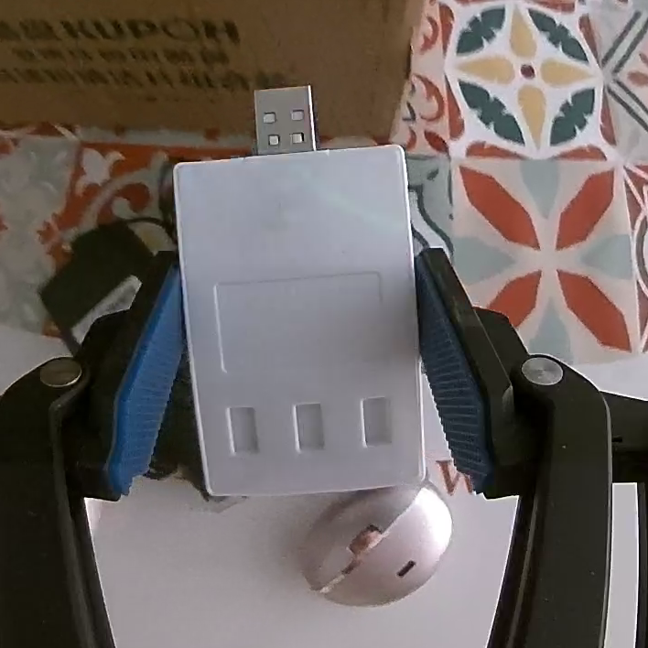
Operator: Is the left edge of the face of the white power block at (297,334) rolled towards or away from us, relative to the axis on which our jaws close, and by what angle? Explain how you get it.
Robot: Normal (right, down, forward): x=-0.01, y=0.17, z=-0.99
Line between the fingertips: x=1.00, y=-0.01, z=0.05
Result: 3° away
